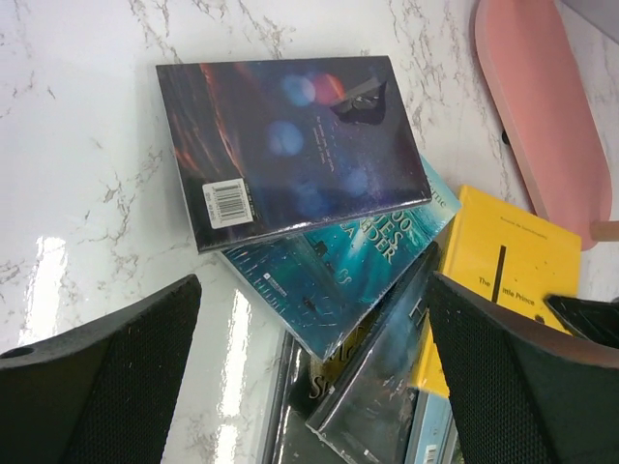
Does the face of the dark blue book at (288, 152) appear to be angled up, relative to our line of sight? yep
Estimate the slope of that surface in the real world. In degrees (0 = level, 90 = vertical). 12 degrees
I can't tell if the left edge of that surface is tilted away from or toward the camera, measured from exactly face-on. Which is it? toward
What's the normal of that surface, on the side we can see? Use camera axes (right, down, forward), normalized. [0.33, -0.18, -0.93]
